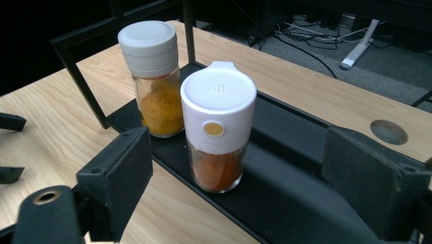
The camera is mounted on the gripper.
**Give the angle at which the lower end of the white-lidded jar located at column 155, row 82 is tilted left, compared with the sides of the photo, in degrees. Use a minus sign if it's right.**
-11

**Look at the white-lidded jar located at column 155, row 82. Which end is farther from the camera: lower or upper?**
lower

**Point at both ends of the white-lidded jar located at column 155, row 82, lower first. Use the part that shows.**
column 166, row 137 and column 143, row 21

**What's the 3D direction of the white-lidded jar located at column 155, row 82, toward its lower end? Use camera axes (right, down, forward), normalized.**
(-0.03, 0.70, 0.72)

